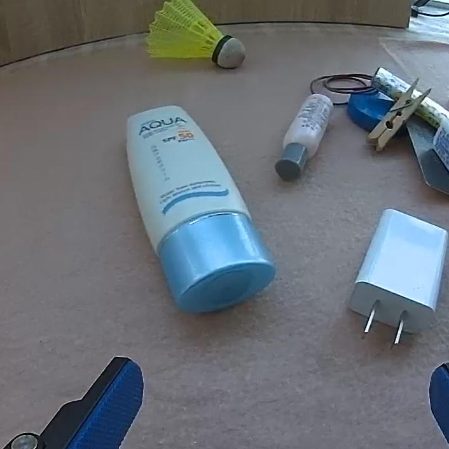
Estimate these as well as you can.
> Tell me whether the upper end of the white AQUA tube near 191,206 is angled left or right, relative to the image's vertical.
Left
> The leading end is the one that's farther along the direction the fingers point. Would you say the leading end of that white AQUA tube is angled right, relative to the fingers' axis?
No
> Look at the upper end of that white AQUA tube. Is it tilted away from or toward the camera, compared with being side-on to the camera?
Away
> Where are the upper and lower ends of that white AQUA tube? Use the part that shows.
153,106 and 233,305
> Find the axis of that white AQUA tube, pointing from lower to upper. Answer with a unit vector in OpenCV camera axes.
x=-0.33, y=-0.70, z=0.63
